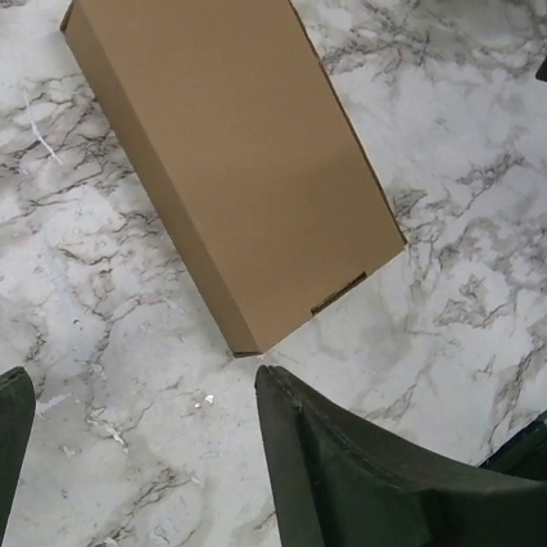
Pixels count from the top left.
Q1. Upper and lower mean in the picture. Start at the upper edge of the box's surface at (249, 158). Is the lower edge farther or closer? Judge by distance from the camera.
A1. closer

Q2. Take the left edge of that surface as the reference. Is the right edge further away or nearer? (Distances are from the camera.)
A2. further away

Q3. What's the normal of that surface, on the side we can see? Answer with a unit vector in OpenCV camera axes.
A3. x=0.58, y=-0.16, z=-0.80

